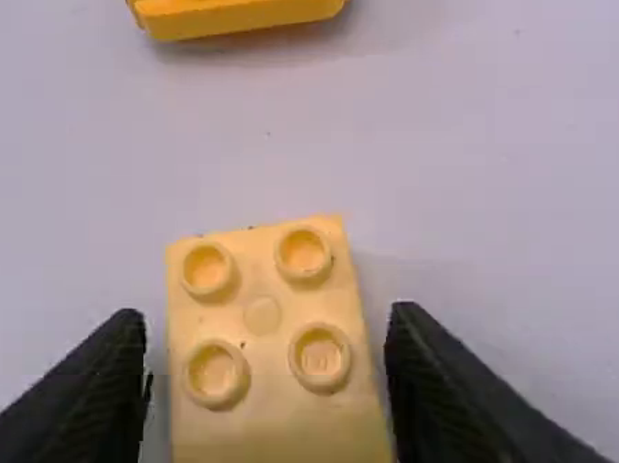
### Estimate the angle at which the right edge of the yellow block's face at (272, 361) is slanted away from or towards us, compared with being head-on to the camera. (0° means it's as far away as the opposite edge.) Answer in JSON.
{"direction": "towards", "degrees": 6}

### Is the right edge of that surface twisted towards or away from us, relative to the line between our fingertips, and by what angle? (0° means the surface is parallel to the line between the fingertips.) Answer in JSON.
{"direction": "towards", "degrees": 6}

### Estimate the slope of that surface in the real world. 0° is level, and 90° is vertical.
1°.

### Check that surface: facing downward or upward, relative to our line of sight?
Up.

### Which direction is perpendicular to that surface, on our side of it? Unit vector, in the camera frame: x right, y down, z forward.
(-0.05, -0.36, -0.93)

